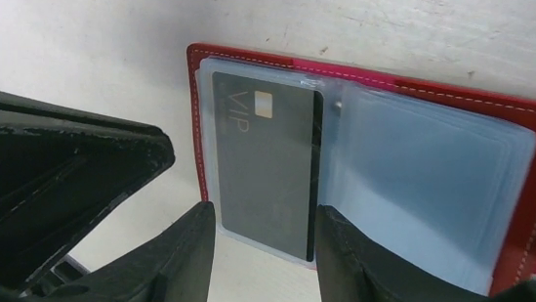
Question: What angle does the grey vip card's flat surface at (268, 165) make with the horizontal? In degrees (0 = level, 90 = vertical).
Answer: 2°

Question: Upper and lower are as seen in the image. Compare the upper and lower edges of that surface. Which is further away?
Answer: the lower edge

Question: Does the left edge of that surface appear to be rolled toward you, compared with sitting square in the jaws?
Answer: no

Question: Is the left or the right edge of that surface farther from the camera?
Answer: the left edge

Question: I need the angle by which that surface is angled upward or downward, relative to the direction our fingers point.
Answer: 22° upward

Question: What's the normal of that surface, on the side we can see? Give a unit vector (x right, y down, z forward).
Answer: (-0.54, 0.39, -0.75)

